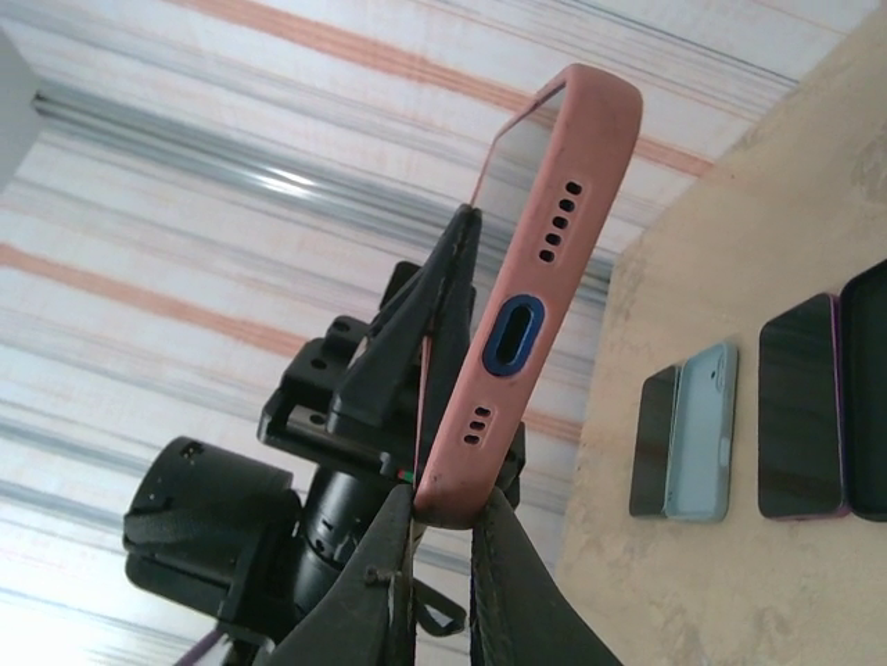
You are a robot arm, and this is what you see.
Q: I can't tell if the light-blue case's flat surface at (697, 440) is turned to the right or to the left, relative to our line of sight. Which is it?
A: left
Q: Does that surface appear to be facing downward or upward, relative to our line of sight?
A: up
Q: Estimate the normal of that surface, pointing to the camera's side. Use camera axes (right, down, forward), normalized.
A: x=-0.95, y=-0.30, z=-0.06
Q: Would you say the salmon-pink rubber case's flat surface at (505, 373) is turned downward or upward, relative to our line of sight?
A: down
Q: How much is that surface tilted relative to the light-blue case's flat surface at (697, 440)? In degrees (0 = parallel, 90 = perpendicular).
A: 88 degrees
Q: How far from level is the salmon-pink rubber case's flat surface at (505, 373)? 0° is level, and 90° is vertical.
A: 87 degrees
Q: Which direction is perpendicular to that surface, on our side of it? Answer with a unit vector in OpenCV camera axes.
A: x=0.00, y=0.32, z=-0.95
